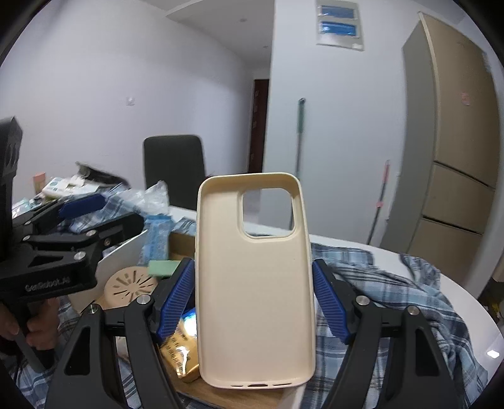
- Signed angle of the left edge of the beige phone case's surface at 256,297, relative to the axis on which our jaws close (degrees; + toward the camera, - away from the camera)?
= -2
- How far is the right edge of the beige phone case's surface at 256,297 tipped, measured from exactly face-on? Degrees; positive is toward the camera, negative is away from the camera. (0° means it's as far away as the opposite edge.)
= 0
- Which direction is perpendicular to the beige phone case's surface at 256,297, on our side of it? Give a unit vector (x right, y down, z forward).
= (-0.03, -0.54, -0.84)
